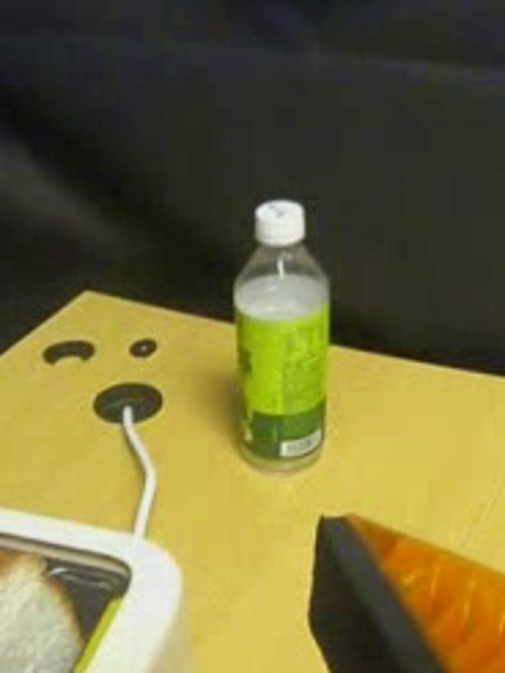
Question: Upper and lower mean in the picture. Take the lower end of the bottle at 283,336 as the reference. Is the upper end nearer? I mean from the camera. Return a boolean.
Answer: True

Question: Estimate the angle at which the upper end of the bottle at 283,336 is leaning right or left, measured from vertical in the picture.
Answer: 1° left

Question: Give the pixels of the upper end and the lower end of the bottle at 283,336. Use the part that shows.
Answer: 278,201 and 283,471

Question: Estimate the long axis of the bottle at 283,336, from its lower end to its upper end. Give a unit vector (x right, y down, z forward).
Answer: (-0.03, -0.90, -0.43)

